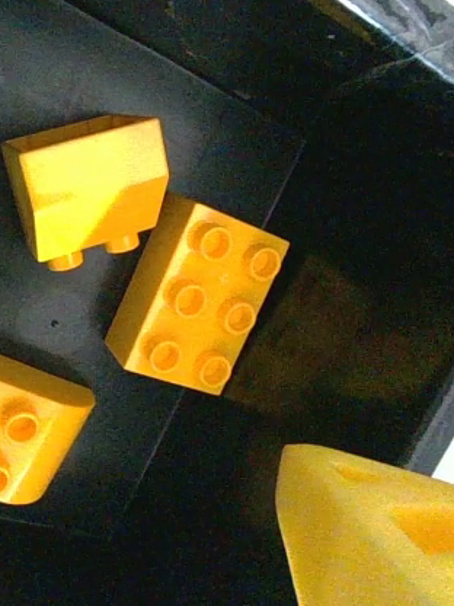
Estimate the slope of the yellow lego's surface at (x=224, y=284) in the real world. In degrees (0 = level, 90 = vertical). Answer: 1 deg
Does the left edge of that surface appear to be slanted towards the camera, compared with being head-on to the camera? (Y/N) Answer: Y
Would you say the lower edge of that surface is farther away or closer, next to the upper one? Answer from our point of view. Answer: farther away
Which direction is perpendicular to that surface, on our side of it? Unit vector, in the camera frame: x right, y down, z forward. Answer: x=0.45, y=0.33, z=-0.83
